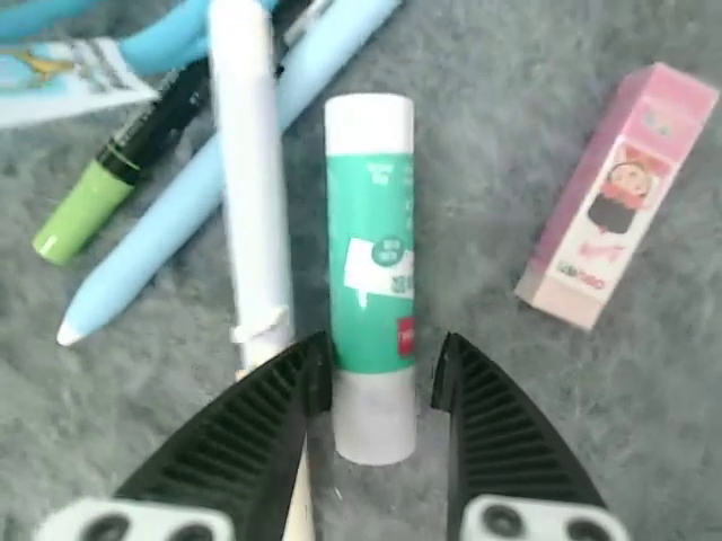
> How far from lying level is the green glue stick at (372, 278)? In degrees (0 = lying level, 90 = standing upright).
3 deg.
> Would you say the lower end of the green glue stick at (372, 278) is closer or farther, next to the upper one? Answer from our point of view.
Farther.
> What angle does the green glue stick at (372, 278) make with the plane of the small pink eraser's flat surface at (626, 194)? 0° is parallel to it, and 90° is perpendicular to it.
4 deg.
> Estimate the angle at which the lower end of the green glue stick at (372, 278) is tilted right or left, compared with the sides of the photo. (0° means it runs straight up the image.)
Right by 2 deg.
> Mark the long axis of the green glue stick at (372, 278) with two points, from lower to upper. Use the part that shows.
(378, 465) and (366, 93)
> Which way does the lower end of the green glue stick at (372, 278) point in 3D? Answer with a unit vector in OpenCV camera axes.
[0.04, 0.98, 0.17]
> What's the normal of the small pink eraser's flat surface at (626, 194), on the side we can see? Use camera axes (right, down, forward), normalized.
[-0.05, 0.11, -0.99]
